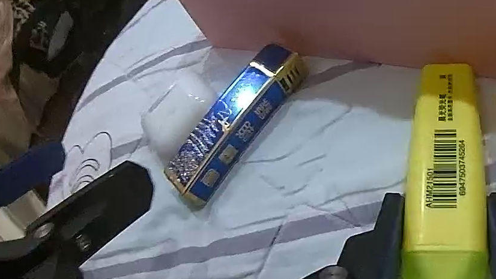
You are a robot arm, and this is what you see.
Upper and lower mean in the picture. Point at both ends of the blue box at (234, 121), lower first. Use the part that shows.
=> (180, 195) and (294, 50)
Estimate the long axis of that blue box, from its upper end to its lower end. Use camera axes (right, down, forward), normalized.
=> [-0.63, 0.78, -0.06]
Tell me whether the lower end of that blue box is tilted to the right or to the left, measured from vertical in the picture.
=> left
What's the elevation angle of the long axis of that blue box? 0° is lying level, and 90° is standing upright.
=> 0°
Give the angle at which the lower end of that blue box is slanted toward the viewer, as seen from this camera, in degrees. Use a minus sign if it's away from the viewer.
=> 5
